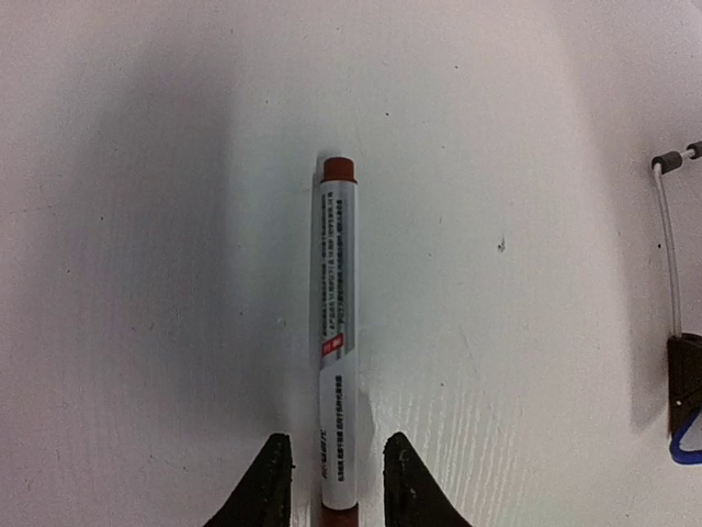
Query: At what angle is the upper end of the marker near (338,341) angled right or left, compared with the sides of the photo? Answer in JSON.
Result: {"direction": "none", "degrees": 0}
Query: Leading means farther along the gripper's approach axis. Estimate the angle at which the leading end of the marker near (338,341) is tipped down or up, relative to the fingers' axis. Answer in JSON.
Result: {"direction": "up", "degrees": 57}
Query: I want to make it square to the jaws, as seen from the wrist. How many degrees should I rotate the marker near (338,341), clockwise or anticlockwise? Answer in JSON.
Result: {"turn": "none", "degrees": 0}
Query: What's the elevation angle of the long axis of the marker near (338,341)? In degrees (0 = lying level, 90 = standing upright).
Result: 2°
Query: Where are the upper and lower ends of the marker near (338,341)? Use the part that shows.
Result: (337,157) and (340,526)
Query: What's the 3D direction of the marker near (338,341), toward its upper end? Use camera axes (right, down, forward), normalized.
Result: [-0.01, -0.99, 0.11]
